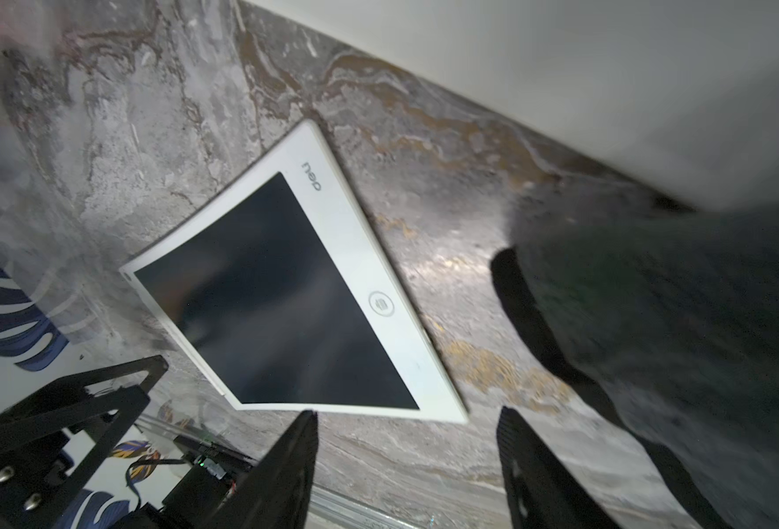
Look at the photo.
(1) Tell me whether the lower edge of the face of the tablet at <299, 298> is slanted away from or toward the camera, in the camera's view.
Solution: away
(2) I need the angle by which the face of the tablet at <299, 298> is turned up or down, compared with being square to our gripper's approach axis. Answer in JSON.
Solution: {"direction": "down", "degrees": 5}
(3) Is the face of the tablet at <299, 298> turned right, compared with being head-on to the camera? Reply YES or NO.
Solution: NO
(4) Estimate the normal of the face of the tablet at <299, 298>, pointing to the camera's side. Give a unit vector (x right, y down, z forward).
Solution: [-0.43, 0.49, -0.76]
